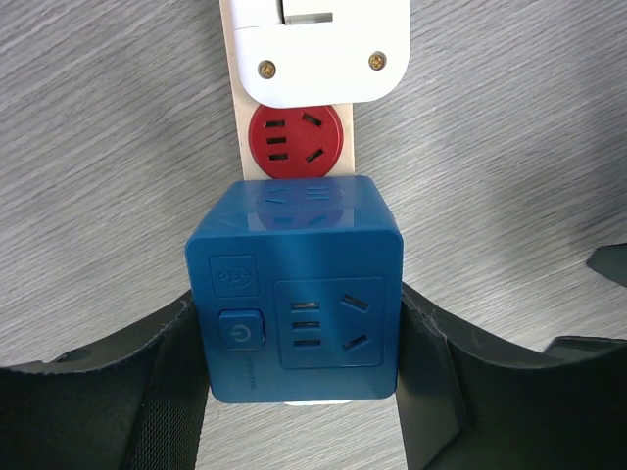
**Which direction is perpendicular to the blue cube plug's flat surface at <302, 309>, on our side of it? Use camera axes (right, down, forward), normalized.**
x=-0.01, y=0.37, z=-0.93

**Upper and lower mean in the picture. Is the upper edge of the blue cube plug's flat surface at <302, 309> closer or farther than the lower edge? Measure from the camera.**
Closer

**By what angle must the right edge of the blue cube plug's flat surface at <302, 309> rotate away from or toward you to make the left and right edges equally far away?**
Turn it 3° away from me

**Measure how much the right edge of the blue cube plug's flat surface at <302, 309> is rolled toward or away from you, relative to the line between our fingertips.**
1° toward

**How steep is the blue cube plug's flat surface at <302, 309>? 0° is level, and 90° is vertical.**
5°

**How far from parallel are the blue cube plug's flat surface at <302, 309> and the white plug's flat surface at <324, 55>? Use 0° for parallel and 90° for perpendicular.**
3°

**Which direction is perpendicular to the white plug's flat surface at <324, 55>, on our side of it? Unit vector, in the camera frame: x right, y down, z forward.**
x=0.04, y=0.36, z=-0.93

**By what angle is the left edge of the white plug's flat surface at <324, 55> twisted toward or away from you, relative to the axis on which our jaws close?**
2° toward

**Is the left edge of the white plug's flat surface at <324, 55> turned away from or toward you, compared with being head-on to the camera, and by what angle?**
4° toward

